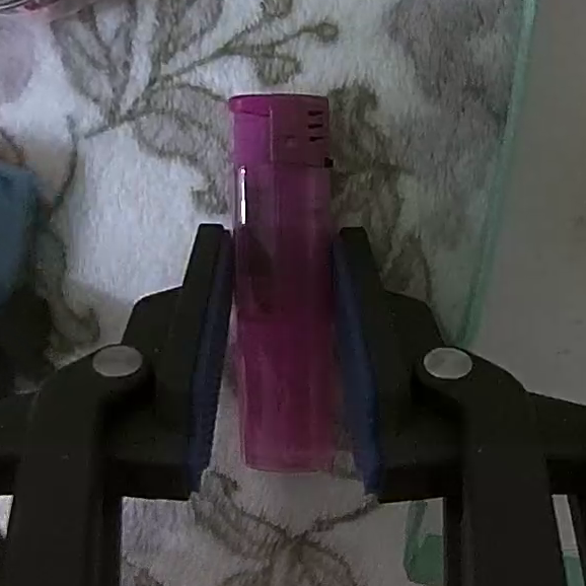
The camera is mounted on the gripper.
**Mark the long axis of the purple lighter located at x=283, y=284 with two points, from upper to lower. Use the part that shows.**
x=280, y=95 and x=286, y=472

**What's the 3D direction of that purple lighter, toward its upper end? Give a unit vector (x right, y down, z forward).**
(-0.01, -0.98, -0.21)

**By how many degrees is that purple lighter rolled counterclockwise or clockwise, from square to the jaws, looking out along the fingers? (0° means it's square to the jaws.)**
counterclockwise by 1 degree

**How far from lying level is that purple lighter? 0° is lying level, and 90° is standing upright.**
1 degree

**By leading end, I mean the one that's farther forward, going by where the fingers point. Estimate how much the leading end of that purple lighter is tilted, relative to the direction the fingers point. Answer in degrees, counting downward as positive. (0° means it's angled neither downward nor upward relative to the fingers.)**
-68

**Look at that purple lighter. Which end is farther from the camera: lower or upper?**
the lower end

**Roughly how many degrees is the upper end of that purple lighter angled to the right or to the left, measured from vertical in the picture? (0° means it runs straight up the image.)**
to the left by 1 degree

